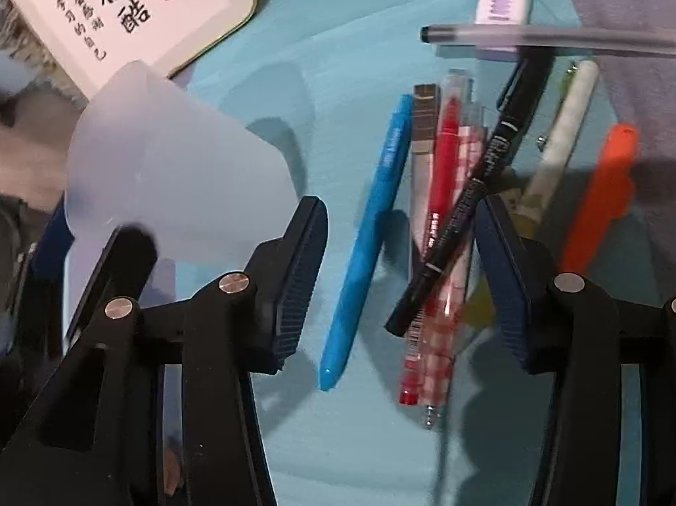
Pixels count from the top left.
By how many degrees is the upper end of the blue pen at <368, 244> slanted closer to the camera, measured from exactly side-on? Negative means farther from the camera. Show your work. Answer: Ends: upper <410, 95>; lower <325, 391>
Axis, lower to upper (right, down, forward): [0.28, -0.96, -0.08]
Result: 2
